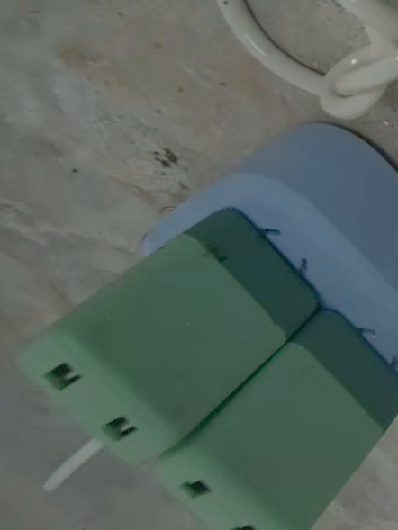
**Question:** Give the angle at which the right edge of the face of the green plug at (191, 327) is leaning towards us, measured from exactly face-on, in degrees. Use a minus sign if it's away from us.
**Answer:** -19

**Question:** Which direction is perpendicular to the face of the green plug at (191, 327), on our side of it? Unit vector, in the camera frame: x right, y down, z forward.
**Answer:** x=0.32, y=-0.21, z=-0.92

